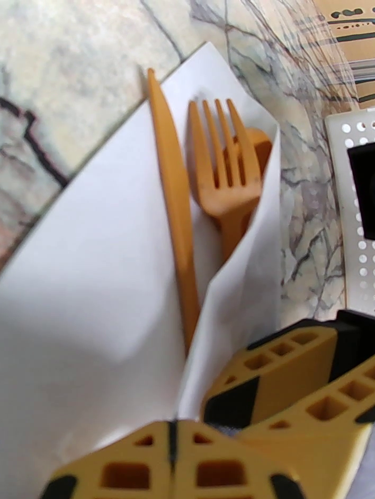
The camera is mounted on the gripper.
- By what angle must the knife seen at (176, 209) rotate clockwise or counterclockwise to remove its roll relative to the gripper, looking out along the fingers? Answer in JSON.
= {"turn": "clockwise", "degrees": 9}
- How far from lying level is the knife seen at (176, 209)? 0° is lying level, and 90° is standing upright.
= 1 degree
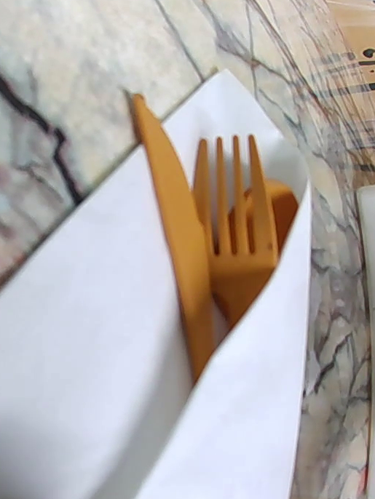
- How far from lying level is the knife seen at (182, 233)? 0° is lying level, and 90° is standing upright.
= 1 degree
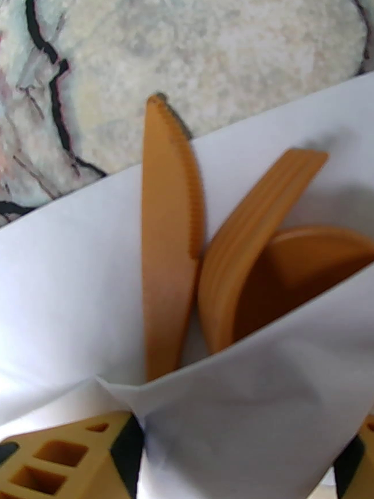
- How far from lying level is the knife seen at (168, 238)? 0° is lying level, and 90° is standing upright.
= 3 degrees
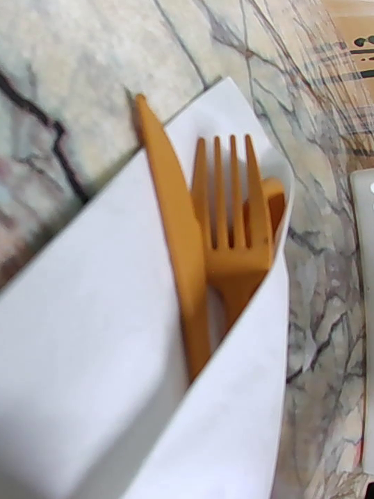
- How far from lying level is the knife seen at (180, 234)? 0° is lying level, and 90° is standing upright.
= 5 degrees
